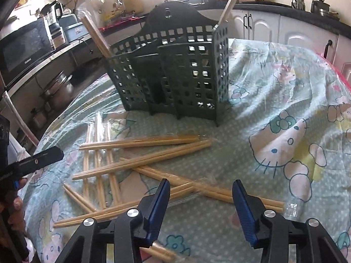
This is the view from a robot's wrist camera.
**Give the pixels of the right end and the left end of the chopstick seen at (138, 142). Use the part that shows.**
(199, 138) and (78, 147)

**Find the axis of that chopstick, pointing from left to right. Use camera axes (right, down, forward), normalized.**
[0.97, -0.07, -0.22]

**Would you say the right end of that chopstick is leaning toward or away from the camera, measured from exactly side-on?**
Toward

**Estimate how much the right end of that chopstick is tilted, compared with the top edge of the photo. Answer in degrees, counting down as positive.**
-4

